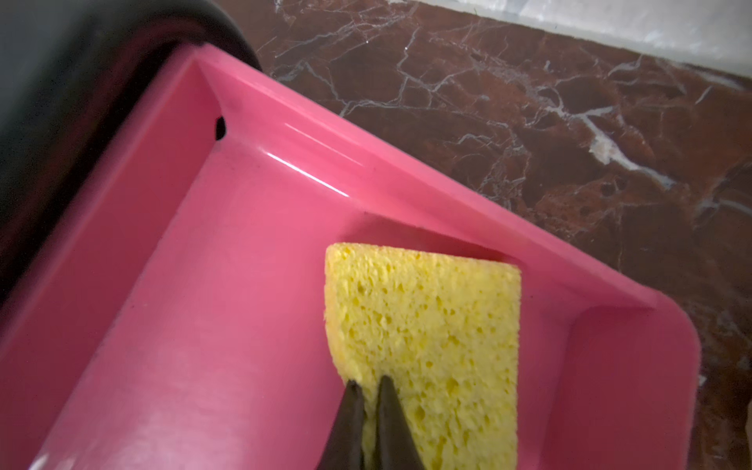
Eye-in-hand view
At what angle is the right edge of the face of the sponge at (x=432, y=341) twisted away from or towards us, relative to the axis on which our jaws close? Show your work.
Normal (right, down, forward): [0.26, -0.21, -0.94]
Line between the fingertips: [1.00, 0.01, 0.03]
Result: 14° away from us.

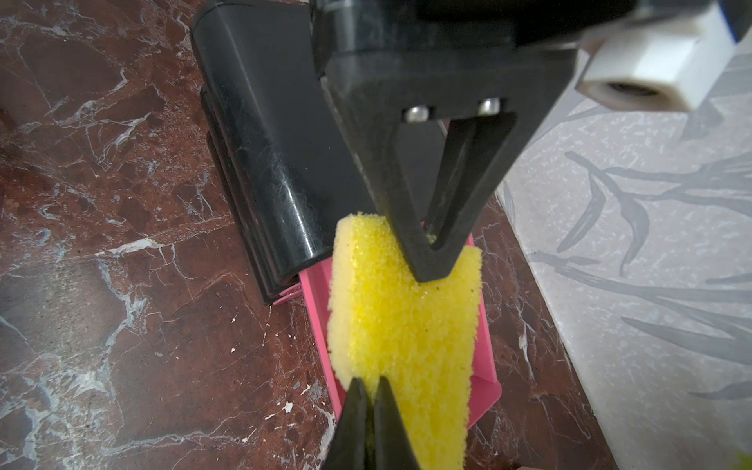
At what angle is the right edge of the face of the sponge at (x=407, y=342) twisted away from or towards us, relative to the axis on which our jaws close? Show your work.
Normal (right, down, forward): [0.55, -0.16, -0.82]
Line between the fingertips: [1.00, 0.01, 0.03]
Result: 31° away from us.

